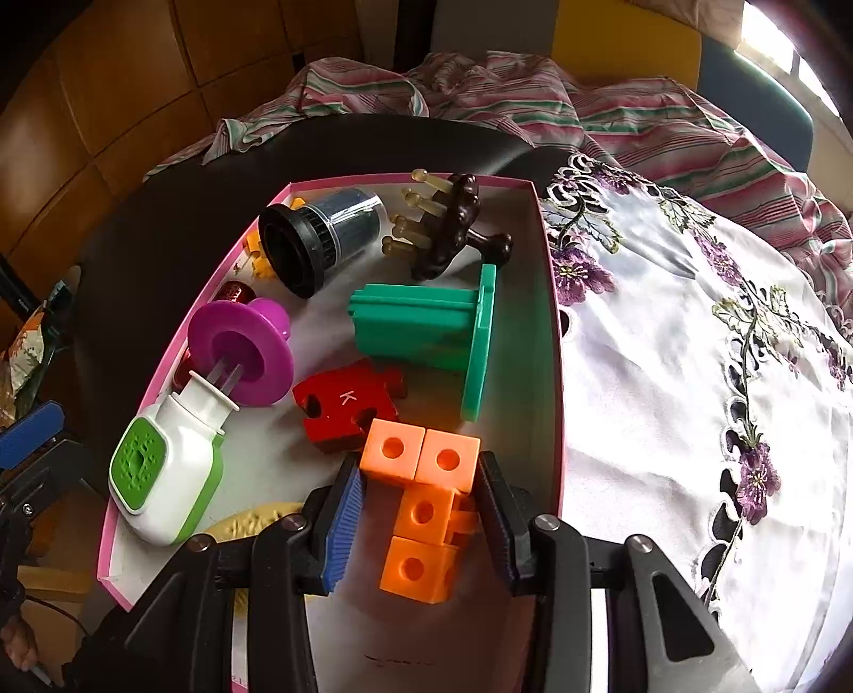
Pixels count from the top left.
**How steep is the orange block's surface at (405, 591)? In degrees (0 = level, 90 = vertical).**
9 degrees.

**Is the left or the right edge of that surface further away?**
Left.

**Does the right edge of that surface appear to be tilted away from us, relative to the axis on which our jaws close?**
No.

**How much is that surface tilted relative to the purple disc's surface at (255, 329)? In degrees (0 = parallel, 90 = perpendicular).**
62 degrees.

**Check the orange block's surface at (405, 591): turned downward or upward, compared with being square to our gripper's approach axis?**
Up.

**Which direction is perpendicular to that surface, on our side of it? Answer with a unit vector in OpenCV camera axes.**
(-0.21, -0.52, -0.83)

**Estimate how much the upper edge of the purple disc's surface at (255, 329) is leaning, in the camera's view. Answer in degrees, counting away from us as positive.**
-30

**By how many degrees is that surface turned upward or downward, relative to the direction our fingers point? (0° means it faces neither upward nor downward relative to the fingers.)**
19 degrees down.

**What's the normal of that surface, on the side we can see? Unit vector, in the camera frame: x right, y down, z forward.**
(-0.02, 0.50, -0.87)

